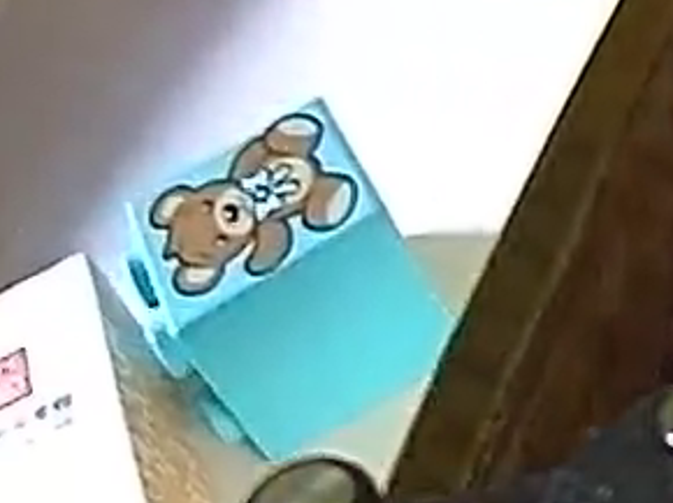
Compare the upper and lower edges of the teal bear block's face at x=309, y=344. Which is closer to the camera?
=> upper
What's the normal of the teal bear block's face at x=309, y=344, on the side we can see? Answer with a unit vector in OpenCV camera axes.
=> x=0.29, y=0.50, z=-0.81
